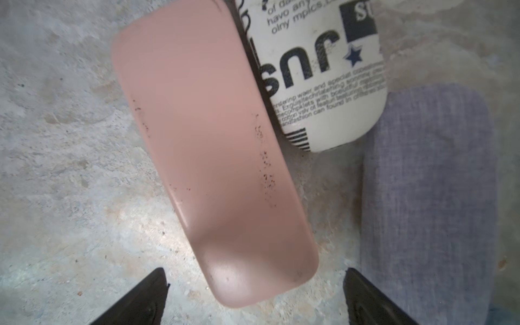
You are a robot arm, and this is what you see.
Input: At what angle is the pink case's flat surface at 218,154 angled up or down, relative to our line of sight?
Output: 0°
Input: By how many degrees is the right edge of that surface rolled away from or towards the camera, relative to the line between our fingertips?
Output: 1° towards the camera
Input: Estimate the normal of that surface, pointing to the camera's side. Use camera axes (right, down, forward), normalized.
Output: [0.03, 0.04, -1.00]
